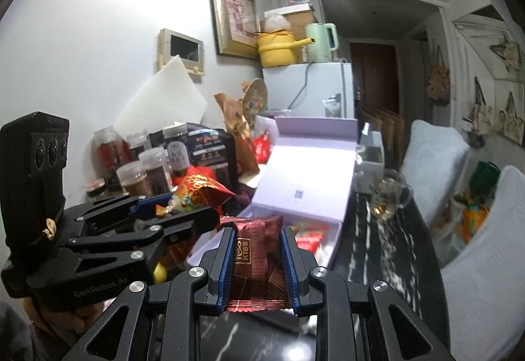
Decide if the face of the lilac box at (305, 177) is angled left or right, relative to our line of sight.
Left
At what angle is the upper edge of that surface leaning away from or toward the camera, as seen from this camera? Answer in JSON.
{"direction": "away", "degrees": 30}
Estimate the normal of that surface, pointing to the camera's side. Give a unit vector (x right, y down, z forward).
(-0.38, -0.48, -0.79)
